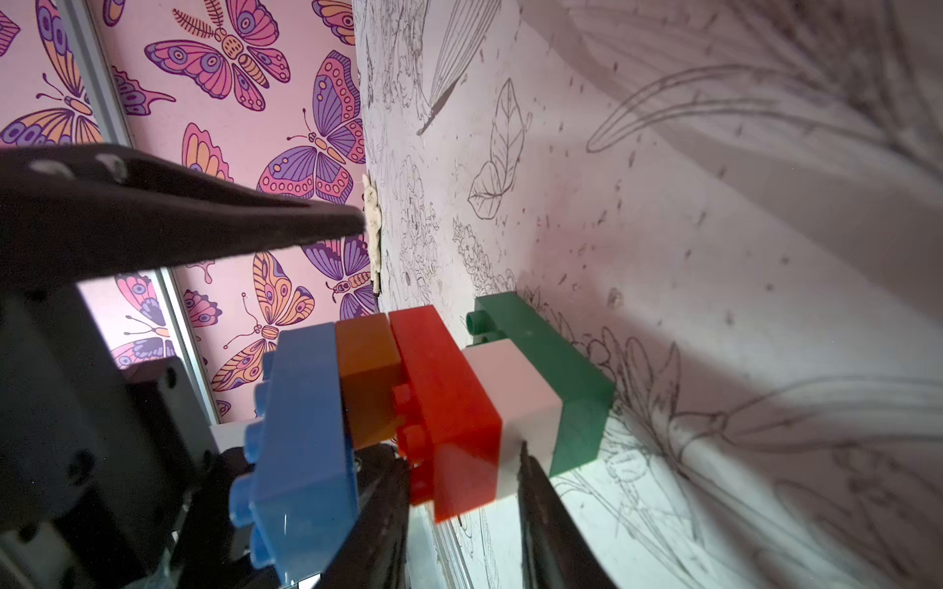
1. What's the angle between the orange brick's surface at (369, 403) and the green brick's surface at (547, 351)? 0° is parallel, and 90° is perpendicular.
85°
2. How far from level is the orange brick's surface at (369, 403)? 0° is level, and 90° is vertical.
88°
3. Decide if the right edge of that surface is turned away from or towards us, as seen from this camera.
away
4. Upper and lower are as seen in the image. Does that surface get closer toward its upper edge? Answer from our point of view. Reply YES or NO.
YES
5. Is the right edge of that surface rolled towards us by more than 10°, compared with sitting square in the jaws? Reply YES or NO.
NO
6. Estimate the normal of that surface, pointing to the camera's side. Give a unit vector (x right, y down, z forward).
(0.37, 0.36, -0.86)
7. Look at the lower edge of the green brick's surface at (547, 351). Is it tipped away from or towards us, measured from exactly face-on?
towards
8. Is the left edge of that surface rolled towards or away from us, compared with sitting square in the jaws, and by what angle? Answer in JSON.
{"direction": "away", "degrees": 1}
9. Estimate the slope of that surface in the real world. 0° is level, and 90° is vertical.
87°
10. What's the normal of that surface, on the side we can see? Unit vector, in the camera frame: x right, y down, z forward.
(-0.01, -0.88, -0.47)
